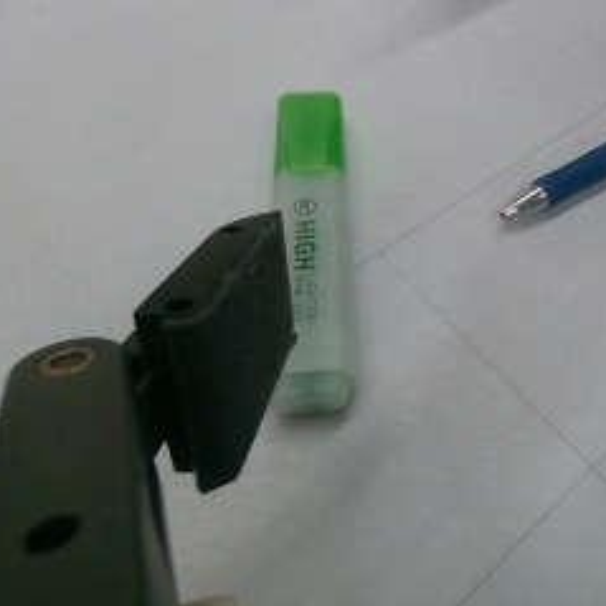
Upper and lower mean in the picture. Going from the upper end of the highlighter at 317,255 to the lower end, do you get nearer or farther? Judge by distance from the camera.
nearer
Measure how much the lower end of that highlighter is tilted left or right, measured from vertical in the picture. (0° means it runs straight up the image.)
6 degrees right
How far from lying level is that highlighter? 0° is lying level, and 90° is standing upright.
0 degrees
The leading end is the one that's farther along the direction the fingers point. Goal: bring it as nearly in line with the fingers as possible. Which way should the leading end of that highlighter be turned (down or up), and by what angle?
turn it 43 degrees down
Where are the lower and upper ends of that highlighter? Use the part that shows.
333,411 and 301,91
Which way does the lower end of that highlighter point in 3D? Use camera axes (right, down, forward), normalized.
x=0.07, y=0.85, z=-0.52
